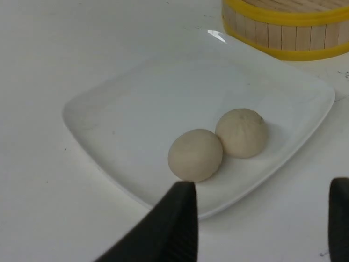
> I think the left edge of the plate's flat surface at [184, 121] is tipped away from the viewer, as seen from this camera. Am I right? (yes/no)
yes
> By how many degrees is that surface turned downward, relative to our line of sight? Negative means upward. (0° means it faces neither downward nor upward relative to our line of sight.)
-47
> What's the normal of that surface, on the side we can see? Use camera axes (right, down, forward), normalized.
(-0.18, -0.70, -0.69)
